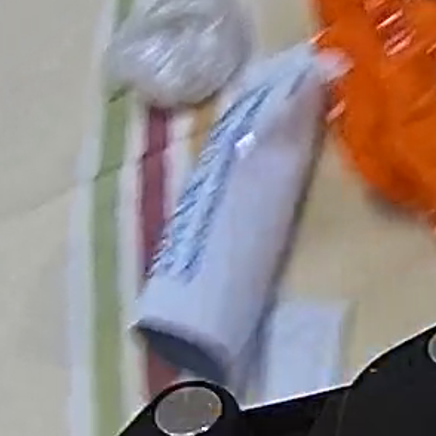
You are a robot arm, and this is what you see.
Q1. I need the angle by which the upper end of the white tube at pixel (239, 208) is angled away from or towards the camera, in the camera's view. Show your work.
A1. Ends: upper (306, 42); lower (183, 377)
Axis, lower to upper (right, down, forward): x=0.31, y=-0.71, z=0.64
Result: Away by 43°.

